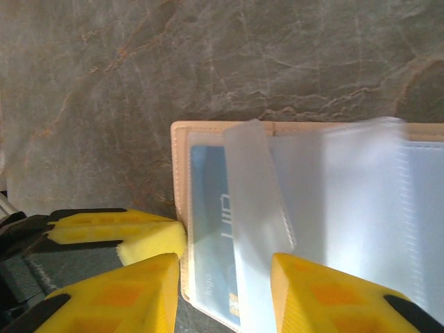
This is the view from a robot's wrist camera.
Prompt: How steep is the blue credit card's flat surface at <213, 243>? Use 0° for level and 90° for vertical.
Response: 3°.

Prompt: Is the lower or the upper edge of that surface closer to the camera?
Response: Upper.

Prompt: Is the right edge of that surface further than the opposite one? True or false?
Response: False.

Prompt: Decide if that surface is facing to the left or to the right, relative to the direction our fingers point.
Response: Left.

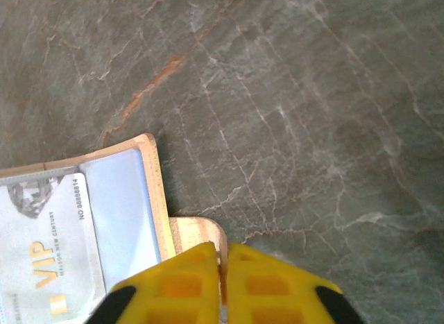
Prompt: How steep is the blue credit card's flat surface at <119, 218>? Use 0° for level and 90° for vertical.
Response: 3°.

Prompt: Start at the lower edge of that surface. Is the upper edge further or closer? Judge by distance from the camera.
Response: Closer.

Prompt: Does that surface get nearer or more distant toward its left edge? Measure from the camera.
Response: More distant.

